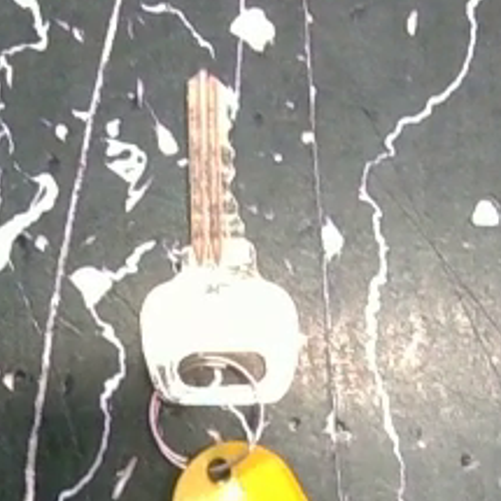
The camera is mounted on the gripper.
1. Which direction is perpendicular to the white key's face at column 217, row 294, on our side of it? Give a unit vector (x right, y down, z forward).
[0.10, -0.18, -0.98]
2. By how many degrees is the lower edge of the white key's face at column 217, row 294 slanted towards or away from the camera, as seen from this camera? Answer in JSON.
{"direction": "towards", "degrees": 8}
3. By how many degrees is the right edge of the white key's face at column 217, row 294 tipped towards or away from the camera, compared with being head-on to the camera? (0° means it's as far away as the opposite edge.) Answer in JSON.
{"direction": "away", "degrees": 4}
